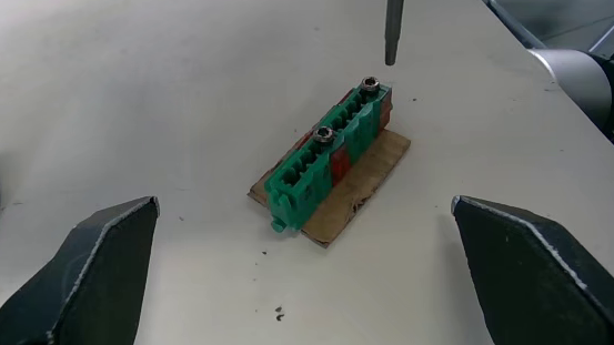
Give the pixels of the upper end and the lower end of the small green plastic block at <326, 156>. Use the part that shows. <388, 86> and <266, 222>
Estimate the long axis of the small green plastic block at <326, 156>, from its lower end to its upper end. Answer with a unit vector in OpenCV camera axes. [0.58, -0.65, 0.49]
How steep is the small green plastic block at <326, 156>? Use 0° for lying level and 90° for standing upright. 3°
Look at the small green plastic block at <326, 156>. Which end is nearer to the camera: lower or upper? Lower
